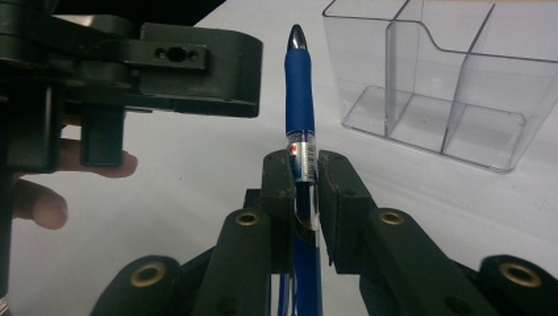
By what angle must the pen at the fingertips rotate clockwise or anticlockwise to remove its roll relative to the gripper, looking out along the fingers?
turn it 2 degrees clockwise
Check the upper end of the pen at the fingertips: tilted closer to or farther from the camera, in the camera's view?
farther
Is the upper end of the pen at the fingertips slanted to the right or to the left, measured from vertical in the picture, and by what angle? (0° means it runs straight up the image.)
2 degrees left
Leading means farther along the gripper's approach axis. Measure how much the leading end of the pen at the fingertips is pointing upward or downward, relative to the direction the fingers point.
59 degrees up
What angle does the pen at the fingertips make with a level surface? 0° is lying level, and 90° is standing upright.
26 degrees
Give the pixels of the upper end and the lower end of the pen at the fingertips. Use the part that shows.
column 296, row 25 and column 308, row 315
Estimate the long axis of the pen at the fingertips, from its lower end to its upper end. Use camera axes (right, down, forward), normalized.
x=-0.02, y=-0.98, z=0.22
